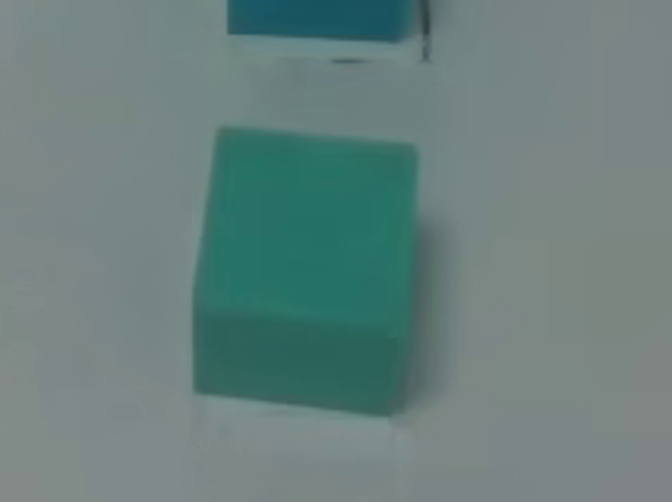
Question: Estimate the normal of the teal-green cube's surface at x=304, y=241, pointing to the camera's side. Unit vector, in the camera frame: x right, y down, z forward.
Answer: x=0.08, y=-0.43, z=-0.90

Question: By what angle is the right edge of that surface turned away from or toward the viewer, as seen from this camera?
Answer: 4 degrees away

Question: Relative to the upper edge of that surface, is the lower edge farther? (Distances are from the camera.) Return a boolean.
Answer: false

